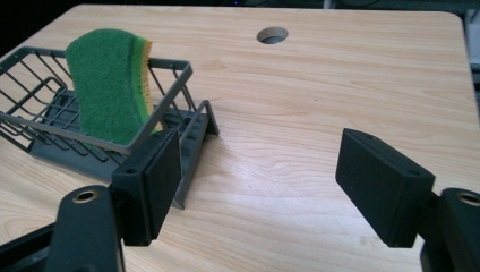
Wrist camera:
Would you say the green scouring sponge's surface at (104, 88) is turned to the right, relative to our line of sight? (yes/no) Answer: no
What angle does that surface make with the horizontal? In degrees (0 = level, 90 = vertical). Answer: 41 degrees
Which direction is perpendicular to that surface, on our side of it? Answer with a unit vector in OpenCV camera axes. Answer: x=-0.28, y=0.08, z=-0.96
